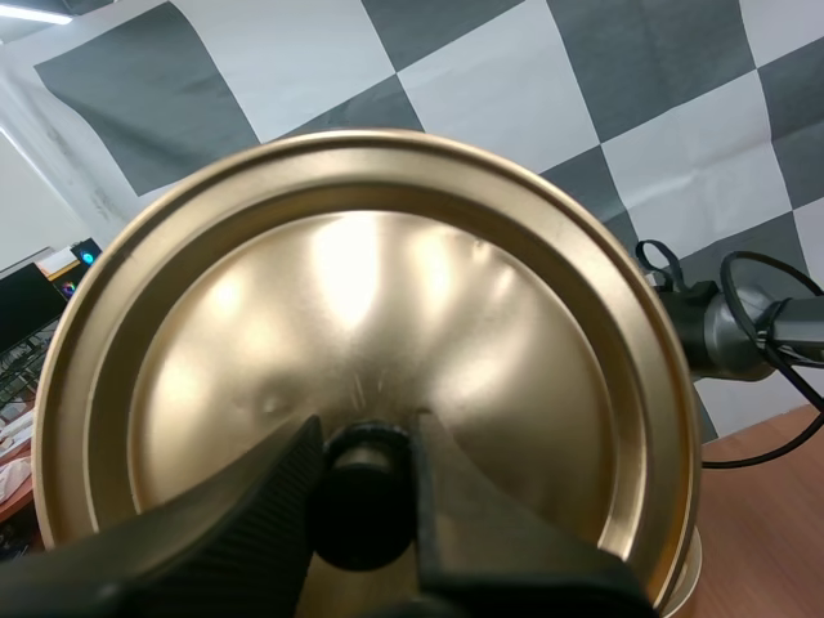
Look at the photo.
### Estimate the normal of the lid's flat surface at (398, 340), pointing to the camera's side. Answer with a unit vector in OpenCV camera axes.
[0.01, -0.04, -1.00]

